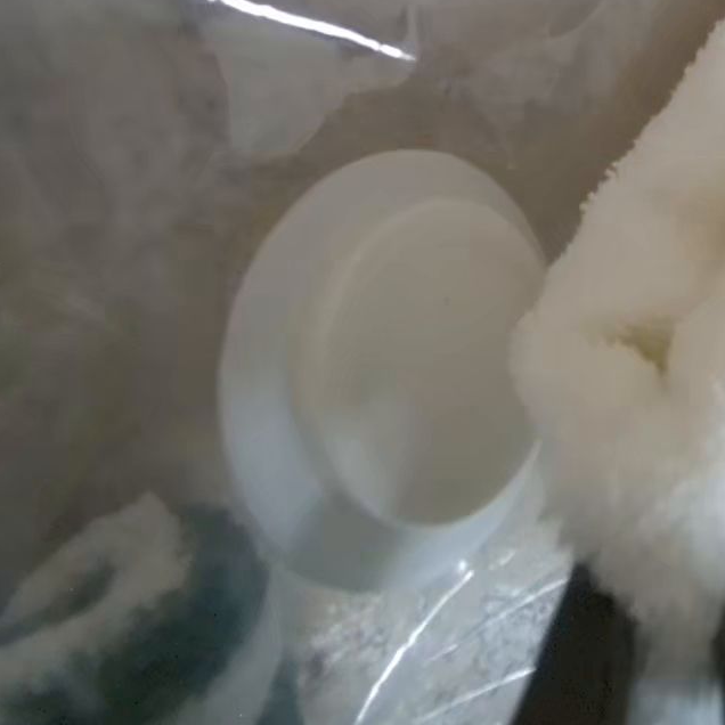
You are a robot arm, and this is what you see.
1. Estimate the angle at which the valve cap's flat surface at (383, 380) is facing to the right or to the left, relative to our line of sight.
To the right by 12°
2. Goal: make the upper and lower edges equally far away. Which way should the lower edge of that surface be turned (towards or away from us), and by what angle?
Turn it towards us by 20°
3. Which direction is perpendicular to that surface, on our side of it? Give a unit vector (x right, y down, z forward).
[0.17, 0.32, -0.93]
